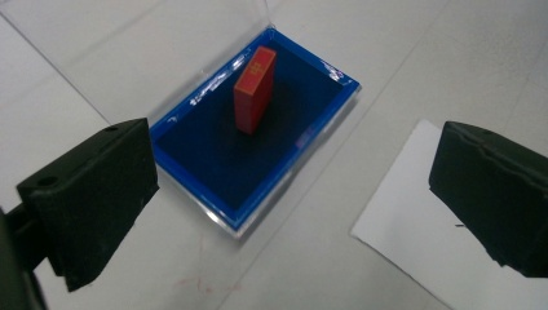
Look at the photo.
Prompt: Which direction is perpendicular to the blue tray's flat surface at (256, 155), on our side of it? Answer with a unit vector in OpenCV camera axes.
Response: x=0.07, y=-0.42, z=-0.90

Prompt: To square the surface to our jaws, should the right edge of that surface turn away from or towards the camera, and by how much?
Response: Turn it 4 deg towards the camera.

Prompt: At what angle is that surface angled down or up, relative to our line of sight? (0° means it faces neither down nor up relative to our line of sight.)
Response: 25 deg up.

